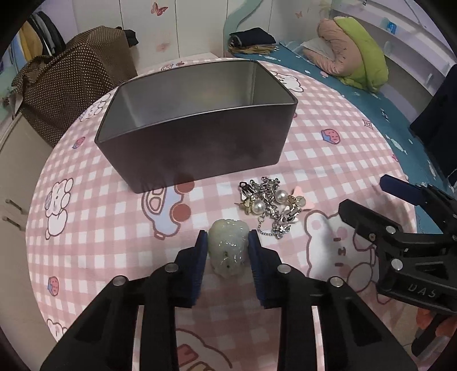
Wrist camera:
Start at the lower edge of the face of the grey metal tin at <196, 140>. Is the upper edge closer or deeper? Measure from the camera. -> Closer.
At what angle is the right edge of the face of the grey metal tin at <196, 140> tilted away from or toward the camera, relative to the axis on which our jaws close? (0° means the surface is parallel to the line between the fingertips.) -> Away from the camera by 14°.
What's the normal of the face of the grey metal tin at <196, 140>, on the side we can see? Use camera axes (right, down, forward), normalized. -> (0.24, 0.83, -0.50)
